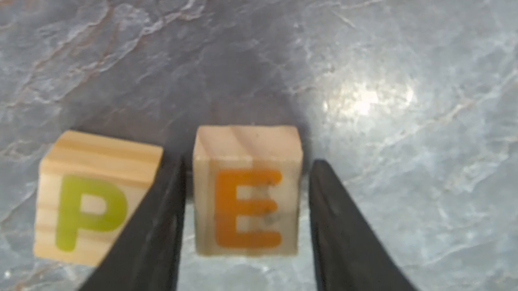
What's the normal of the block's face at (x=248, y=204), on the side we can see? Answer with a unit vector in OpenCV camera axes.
(0.06, 0.52, -0.85)
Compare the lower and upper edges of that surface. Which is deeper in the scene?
lower
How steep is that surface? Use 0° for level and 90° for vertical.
4 deg
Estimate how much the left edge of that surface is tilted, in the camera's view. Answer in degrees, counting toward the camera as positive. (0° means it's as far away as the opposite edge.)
2
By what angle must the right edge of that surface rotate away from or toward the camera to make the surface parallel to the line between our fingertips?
0 deg
